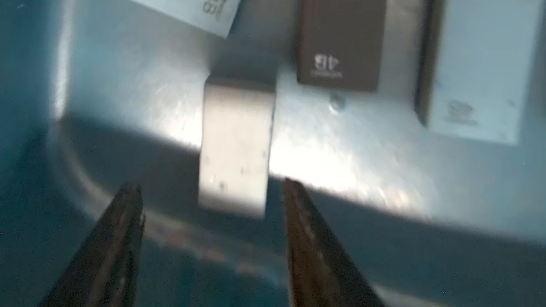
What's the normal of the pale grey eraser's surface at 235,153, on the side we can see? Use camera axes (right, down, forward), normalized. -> [-0.05, 0.52, -0.85]
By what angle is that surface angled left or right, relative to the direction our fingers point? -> 12° left.
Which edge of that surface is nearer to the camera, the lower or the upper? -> Upper.
